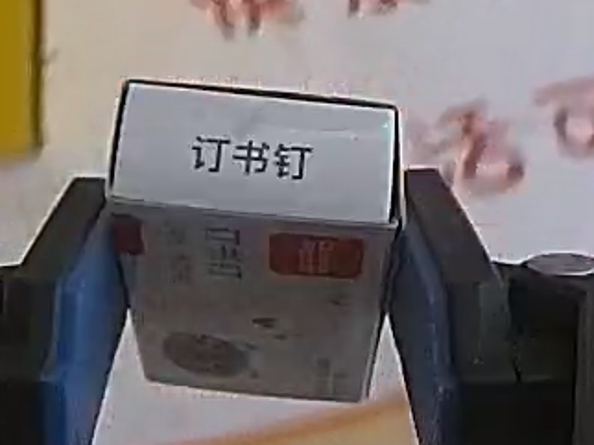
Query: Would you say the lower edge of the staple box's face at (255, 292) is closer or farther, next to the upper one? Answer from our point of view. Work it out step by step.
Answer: Normal (right, down, forward): (-0.07, 0.78, -0.63)
Result: Farther
